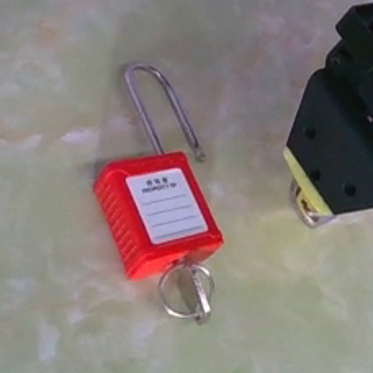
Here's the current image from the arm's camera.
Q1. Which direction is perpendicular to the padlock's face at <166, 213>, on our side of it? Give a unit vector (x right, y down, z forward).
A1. (0.41, -0.47, -0.78)

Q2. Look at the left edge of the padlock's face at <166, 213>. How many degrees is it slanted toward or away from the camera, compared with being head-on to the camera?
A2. 26° toward

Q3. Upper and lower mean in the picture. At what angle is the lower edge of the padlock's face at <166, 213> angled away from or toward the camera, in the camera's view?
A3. 28° toward

